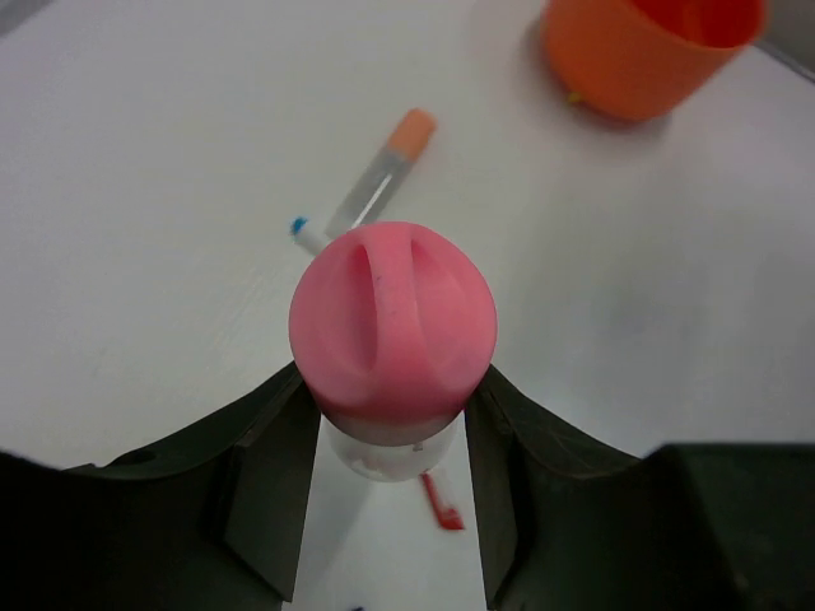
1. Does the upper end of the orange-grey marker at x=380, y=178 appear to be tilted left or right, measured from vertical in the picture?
right
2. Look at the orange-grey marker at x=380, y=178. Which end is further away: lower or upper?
the upper end
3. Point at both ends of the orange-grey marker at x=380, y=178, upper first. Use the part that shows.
x=428, y=113 and x=333, y=240
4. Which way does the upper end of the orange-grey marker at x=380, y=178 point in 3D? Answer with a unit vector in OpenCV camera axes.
x=0.50, y=-0.79, z=0.35
